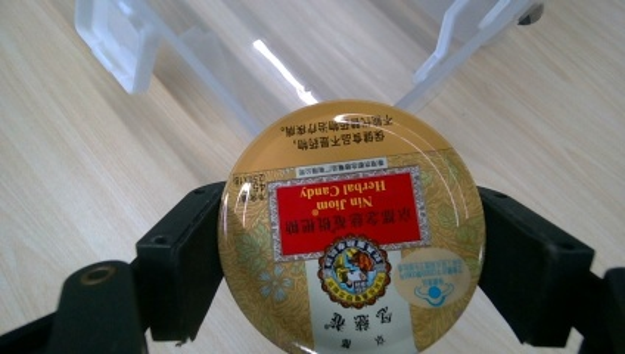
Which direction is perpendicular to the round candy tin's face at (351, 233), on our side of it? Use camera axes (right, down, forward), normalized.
[-0.03, -0.12, -0.99]
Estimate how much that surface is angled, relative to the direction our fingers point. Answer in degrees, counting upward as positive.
25
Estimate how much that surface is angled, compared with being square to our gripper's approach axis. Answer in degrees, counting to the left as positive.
3
